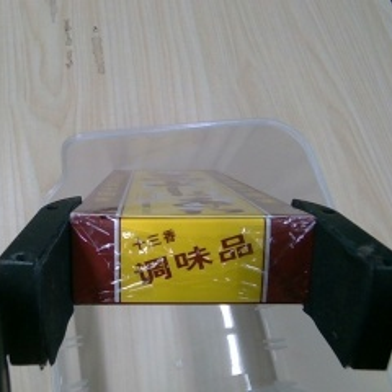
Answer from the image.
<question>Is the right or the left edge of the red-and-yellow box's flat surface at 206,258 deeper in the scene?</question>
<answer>The right edge.</answer>
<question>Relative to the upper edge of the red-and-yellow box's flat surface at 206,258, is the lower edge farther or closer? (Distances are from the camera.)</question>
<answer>Farther.</answer>
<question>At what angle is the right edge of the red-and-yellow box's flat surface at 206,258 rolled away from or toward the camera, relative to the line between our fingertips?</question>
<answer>2 degrees away from the camera.</answer>
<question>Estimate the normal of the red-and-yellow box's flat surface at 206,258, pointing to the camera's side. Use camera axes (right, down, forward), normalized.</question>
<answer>(0.17, 0.16, -0.97)</answer>
